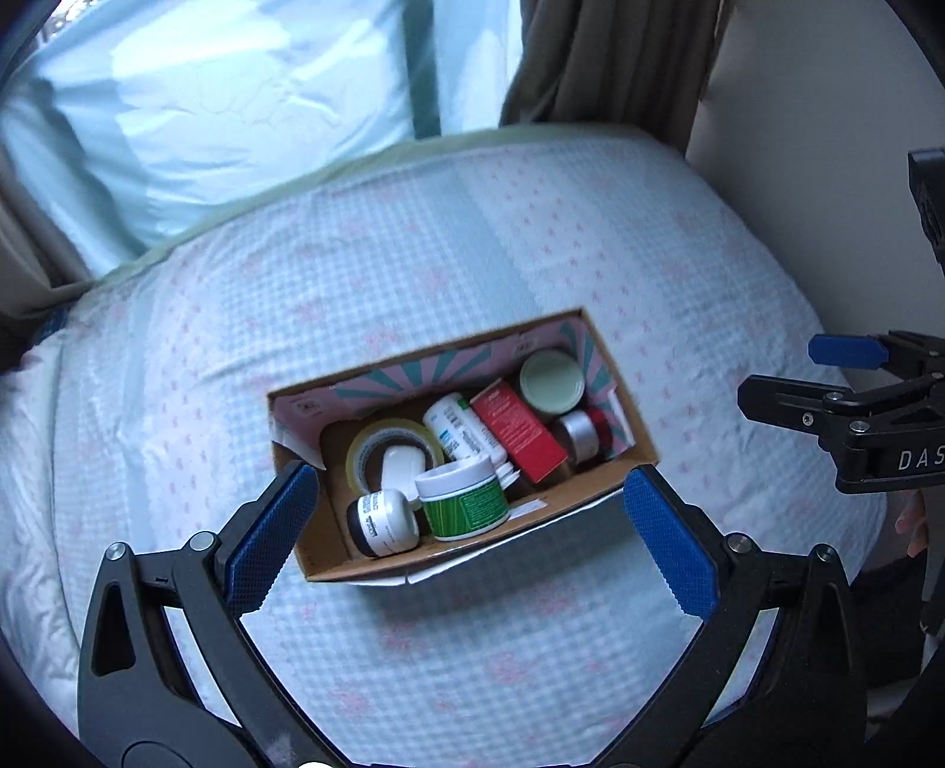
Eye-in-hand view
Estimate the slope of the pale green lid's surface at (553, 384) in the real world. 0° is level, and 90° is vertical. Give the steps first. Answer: Normal (right, down, forward): x=0.01, y=-0.33, z=-0.94
Up: x=0.00, y=-0.35, z=-0.94
Result: 1 degree
